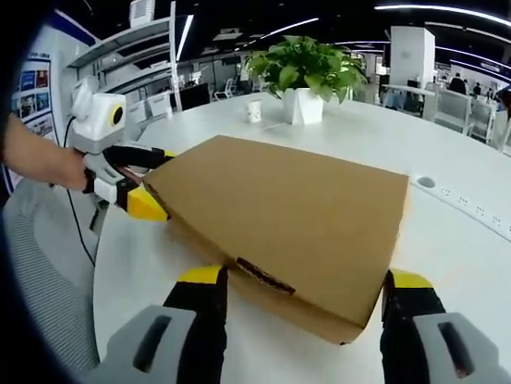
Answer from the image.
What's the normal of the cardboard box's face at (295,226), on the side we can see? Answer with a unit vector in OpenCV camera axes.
x=-0.19, y=-0.78, z=-0.60
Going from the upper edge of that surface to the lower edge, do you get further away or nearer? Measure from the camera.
Nearer.
